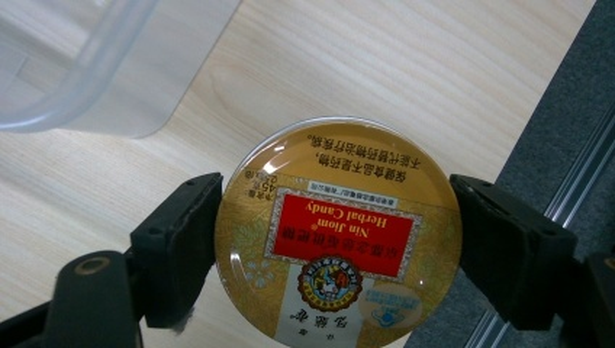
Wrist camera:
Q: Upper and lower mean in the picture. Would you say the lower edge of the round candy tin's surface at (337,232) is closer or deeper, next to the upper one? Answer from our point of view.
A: Deeper.
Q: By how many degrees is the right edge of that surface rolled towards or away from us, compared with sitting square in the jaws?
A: 1° away.
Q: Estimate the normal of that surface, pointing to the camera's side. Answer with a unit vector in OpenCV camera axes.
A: [0.03, 0.13, -0.99]
